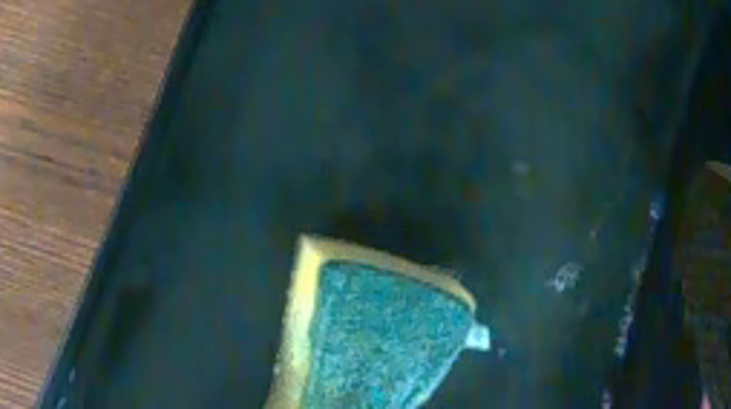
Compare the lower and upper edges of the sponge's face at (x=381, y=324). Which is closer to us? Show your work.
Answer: Normal (right, down, forward): [0.27, 0.21, -0.94]
Result: Upper
